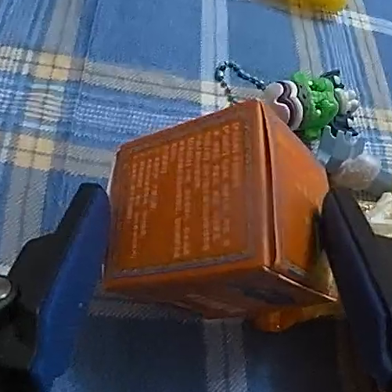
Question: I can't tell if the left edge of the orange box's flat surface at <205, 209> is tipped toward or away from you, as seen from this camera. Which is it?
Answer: Away from me

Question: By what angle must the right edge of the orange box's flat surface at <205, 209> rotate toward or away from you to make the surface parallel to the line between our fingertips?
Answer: Turn it away from me by 27°

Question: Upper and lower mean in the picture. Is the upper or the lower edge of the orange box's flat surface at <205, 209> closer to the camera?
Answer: The lower edge

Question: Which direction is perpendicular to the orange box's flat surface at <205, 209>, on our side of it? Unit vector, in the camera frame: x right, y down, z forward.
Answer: x=-0.48, y=-0.43, z=-0.77

